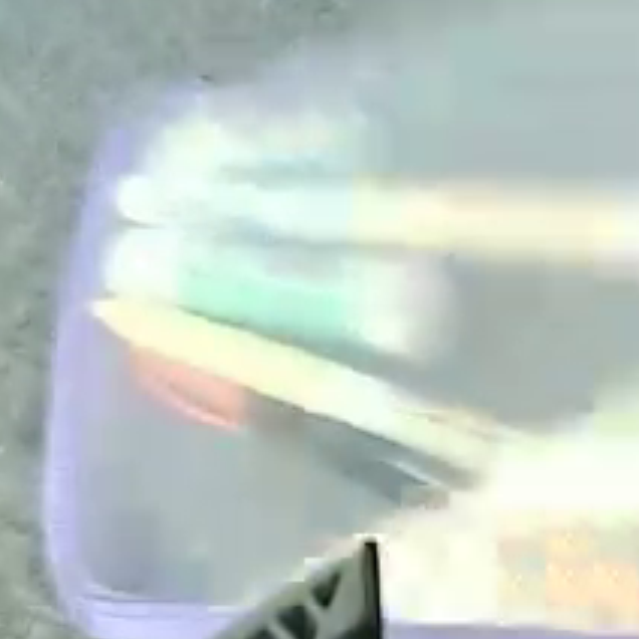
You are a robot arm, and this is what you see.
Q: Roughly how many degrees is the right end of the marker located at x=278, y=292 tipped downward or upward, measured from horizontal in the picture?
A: Downward by 10 degrees
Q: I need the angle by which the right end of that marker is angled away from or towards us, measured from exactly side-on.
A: Towards us by 20 degrees
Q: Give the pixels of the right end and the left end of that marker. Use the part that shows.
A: x=445, y=322 and x=104, y=261
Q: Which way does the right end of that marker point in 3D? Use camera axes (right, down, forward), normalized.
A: [0.94, 0.17, -0.31]
